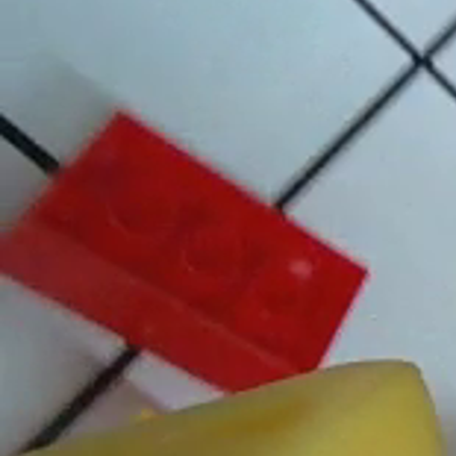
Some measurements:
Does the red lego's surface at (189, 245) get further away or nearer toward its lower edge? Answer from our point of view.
nearer
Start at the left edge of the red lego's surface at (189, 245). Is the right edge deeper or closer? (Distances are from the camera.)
deeper
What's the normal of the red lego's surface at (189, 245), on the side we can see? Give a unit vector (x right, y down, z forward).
(0.45, -0.35, -0.82)
